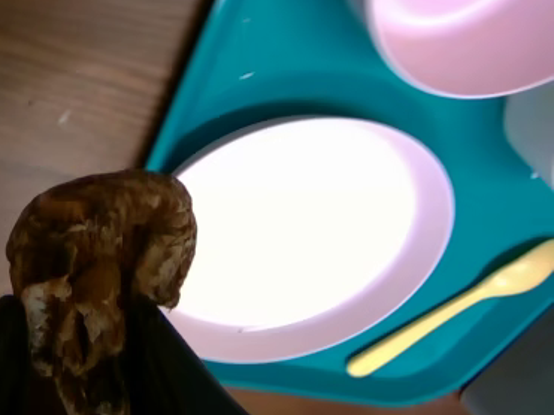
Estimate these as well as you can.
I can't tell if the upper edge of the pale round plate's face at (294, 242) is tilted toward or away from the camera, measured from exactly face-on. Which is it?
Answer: Toward the camera.
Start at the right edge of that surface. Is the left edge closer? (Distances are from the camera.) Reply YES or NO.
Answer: YES
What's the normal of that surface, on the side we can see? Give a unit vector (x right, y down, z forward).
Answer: x=0.35, y=0.60, z=-0.72
